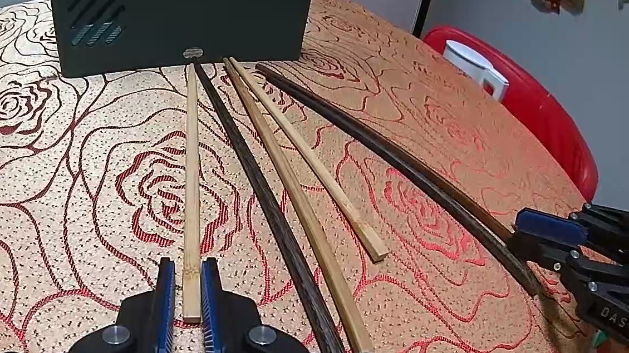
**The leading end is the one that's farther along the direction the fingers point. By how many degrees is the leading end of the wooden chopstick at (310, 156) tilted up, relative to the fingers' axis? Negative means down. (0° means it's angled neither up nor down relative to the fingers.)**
30

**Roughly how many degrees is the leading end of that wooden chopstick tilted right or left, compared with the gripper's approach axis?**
17° left

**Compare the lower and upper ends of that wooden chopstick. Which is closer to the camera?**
the lower end

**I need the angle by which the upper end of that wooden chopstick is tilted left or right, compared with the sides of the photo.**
37° left

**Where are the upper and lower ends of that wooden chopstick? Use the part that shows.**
(229, 59) and (381, 259)

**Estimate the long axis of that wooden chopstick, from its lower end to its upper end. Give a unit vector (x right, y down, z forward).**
x=-0.49, y=-0.67, z=0.55

